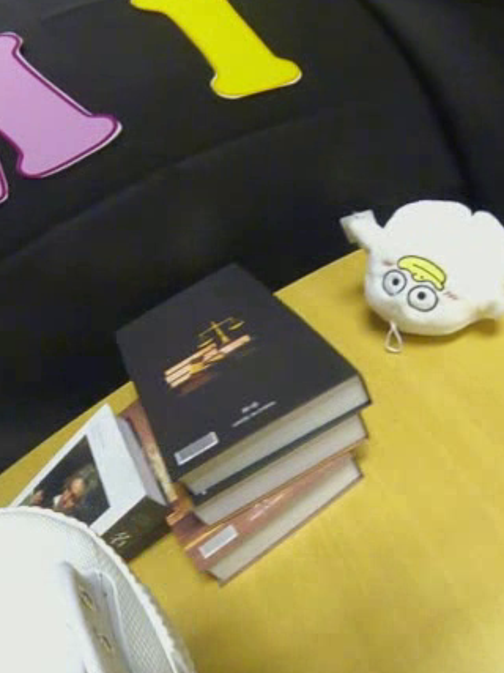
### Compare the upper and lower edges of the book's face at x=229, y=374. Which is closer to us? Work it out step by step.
Normal (right, down, forward): (-0.40, -0.74, -0.55)
Result: Lower

